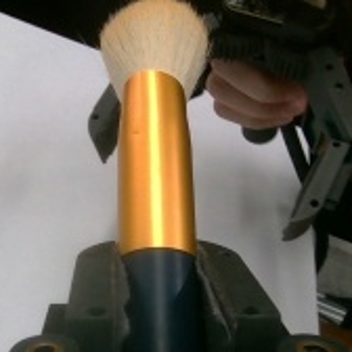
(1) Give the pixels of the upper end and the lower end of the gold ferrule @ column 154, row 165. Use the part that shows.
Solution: column 155, row 71 and column 153, row 253
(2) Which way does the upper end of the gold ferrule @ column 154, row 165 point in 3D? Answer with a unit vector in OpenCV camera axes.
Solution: [-0.02, -0.86, 0.51]
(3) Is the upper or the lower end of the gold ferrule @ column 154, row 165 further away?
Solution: upper
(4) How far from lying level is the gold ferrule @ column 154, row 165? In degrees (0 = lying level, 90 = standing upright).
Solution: 26 deg
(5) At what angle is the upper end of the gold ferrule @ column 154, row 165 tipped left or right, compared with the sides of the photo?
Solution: 0 deg
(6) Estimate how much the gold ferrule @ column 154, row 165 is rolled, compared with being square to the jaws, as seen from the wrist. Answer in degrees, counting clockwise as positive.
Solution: 3
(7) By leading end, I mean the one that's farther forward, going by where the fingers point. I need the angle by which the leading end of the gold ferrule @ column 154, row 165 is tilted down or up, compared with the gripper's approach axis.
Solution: up by 52 deg
